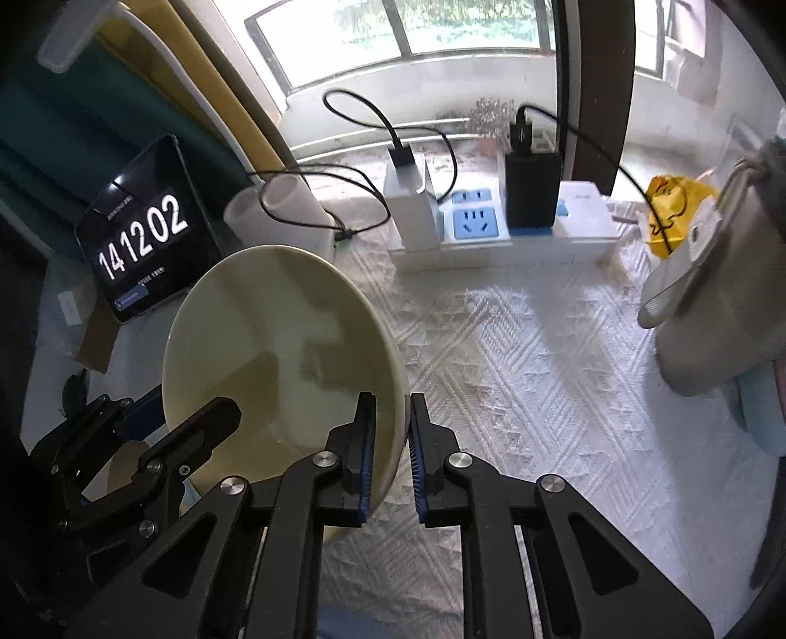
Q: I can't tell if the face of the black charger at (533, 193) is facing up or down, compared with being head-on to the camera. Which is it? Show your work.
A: Normal (right, down, forward): (-0.14, 0.89, -0.44)
Result: Down
